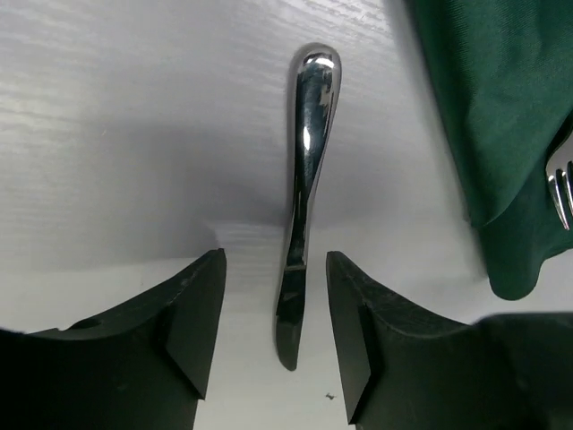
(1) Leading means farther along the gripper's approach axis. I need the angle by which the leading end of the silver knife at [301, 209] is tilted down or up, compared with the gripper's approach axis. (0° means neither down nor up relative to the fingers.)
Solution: 73 degrees up
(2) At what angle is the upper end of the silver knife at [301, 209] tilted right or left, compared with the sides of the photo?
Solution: 7 degrees right
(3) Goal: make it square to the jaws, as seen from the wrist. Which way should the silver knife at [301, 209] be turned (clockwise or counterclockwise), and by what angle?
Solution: turn it 5 degrees counterclockwise
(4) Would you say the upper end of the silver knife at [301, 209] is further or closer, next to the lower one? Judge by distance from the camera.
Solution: closer
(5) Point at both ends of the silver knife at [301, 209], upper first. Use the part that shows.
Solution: [320, 44] and [283, 369]
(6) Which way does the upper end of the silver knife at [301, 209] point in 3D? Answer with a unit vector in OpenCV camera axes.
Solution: (0.07, -0.84, -0.54)
